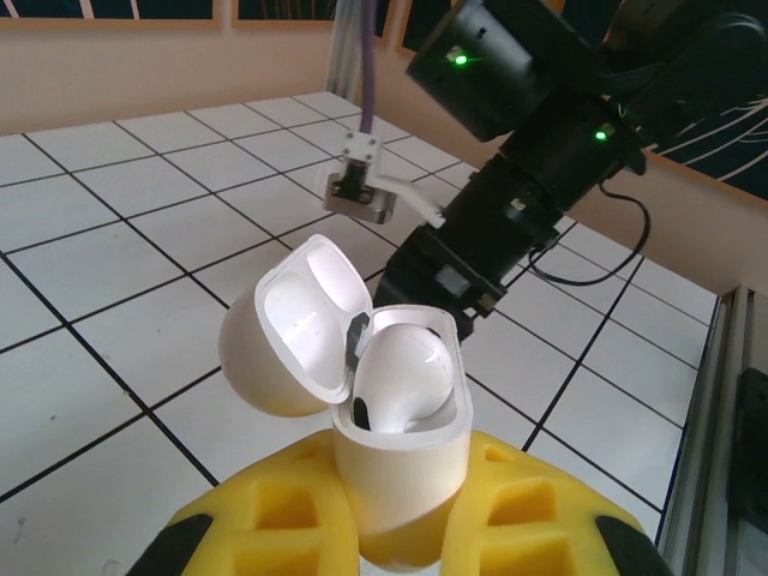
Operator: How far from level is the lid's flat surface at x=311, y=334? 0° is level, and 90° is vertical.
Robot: 40 deg
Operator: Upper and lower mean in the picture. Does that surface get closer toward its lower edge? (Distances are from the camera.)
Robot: Yes
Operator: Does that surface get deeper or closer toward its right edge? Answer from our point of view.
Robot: Deeper
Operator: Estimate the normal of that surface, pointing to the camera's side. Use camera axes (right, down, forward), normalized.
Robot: x=0.80, y=-0.50, z=-0.34
